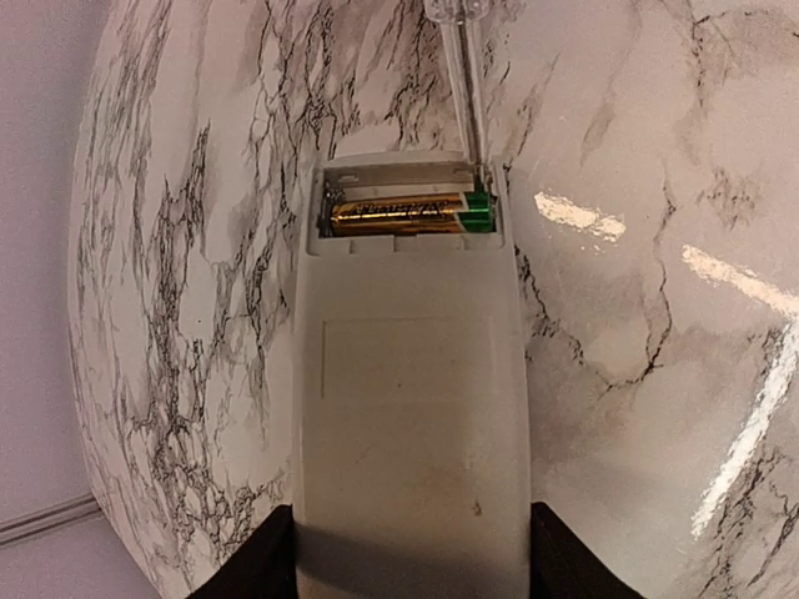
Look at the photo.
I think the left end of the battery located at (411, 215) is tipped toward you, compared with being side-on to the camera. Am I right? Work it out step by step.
Ends: left (330, 221); right (493, 212)
Axis, right to left (right, down, forward): (-0.97, 0.02, 0.22)
Result: No
